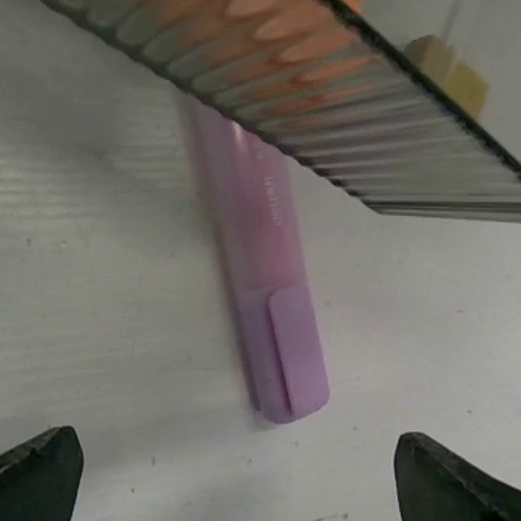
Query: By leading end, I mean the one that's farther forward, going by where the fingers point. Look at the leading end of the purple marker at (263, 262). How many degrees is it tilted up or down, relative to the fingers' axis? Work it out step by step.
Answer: Ends: upper (226, 90); lower (298, 420)
Axis, lower to upper (right, down, forward): x=-0.22, y=-0.97, z=-0.09
Fingers: x=0.00, y=-0.64, z=0.77
Result: Up by 55°
